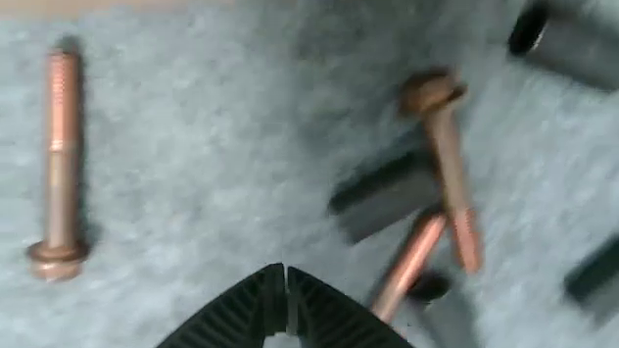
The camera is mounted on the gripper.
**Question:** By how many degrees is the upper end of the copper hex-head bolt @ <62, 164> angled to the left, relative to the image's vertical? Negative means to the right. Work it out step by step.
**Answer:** Ends: upper <66, 46>; lower <59, 280>
Result: -2

